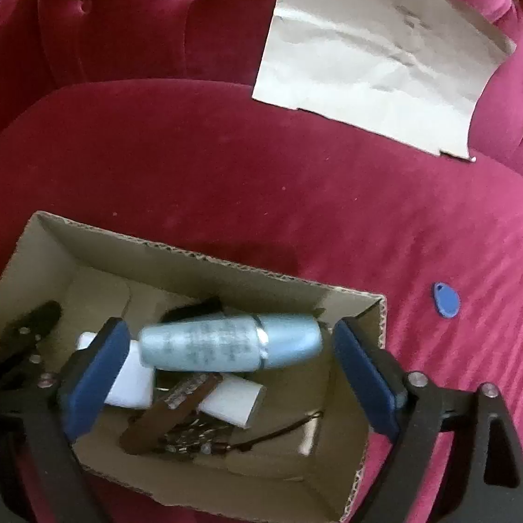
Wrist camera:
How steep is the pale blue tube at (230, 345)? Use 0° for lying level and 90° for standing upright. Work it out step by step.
Ends: right (321, 335); left (139, 348)
Axis, left to right (right, down, forward): x=0.99, y=-0.07, z=0.12
Up: x=0.09, y=-0.43, z=-0.90
Result: 1 degree.
